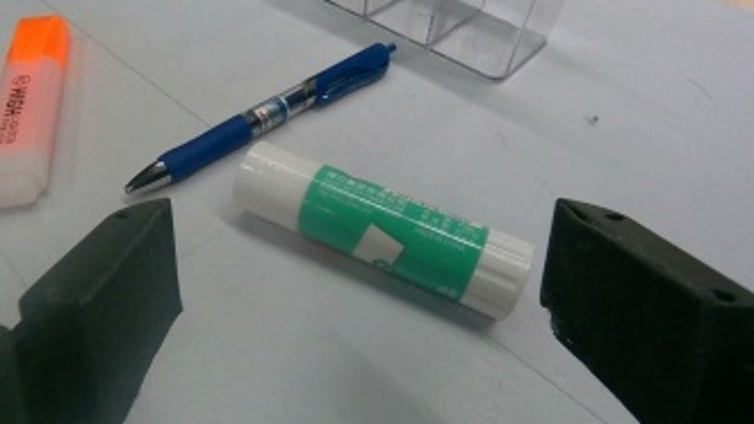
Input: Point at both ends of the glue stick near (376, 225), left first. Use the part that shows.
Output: (240, 169) and (522, 286)
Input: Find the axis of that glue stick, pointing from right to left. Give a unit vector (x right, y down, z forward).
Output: (-0.92, -0.38, 0.15)
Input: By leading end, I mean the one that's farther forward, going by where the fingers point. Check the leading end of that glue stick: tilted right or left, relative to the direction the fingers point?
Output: left
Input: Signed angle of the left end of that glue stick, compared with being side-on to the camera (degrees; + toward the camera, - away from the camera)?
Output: -9
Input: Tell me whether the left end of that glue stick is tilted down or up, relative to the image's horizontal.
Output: up
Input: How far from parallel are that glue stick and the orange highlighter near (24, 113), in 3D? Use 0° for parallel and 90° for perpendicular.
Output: 50 degrees
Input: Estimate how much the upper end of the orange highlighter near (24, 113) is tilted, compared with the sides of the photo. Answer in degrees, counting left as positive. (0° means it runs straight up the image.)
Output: -13
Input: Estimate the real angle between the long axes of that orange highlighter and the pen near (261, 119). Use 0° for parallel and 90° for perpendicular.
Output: 62 degrees
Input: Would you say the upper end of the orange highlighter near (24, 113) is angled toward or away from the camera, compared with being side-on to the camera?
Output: away from the camera
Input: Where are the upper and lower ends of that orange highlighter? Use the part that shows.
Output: (47, 12) and (2, 212)
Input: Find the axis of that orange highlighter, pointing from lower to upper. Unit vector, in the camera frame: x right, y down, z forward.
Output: (-0.30, -0.76, 0.57)
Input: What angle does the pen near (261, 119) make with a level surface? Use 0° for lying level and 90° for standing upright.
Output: 0 degrees
